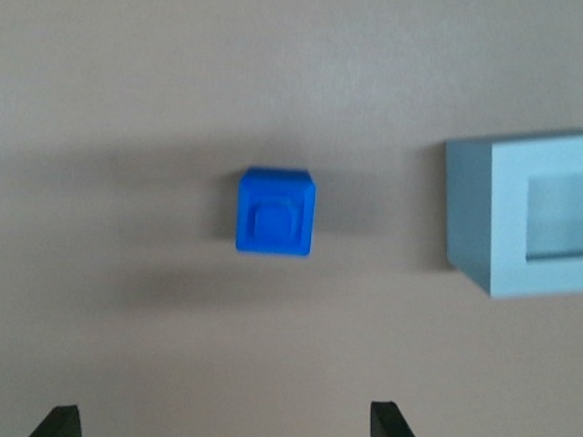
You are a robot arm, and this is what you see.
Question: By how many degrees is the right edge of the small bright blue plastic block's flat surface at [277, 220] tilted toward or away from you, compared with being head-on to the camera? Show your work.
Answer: Normal (right, down, forward): x=-0.02, y=0.12, z=-0.99
Result: 3° toward me

